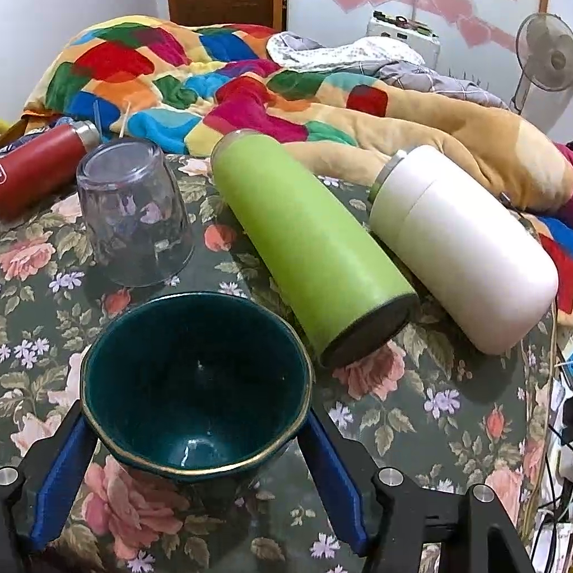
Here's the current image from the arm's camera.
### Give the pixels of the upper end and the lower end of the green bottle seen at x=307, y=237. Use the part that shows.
x=223, y=137 and x=381, y=346

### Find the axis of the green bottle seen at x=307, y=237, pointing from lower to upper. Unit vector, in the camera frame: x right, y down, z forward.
[-0.46, -0.74, 0.49]

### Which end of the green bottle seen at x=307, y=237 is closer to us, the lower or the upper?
Lower.

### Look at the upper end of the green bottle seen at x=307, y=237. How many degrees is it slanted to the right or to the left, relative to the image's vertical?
Left by 37 degrees.

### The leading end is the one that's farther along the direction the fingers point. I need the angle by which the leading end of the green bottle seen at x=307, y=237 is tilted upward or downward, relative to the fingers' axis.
Up by 42 degrees.

